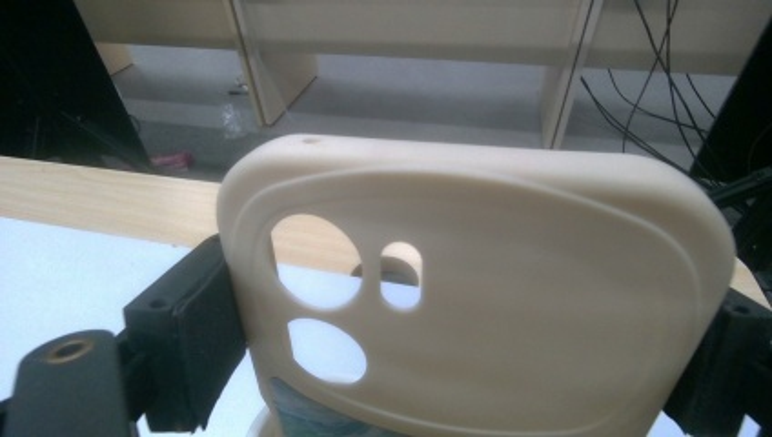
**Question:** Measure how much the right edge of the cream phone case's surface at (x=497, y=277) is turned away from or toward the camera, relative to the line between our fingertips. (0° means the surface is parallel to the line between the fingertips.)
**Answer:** toward by 13 degrees

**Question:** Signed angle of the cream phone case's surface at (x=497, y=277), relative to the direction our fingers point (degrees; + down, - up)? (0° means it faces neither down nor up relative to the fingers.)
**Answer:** 6

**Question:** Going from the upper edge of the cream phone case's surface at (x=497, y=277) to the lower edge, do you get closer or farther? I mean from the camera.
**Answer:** farther

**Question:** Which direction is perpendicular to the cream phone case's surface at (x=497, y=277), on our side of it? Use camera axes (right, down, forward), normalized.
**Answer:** [-0.23, 0.39, -0.89]

